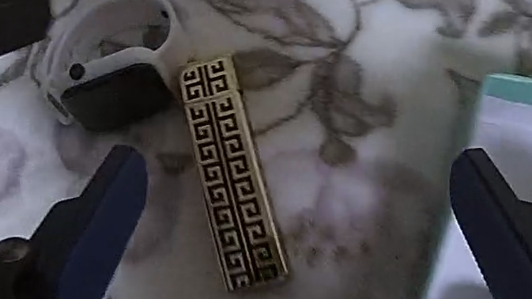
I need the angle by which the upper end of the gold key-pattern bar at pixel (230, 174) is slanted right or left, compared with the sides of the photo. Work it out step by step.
Ends: upper (202, 60); lower (261, 285)
Result: 15° left
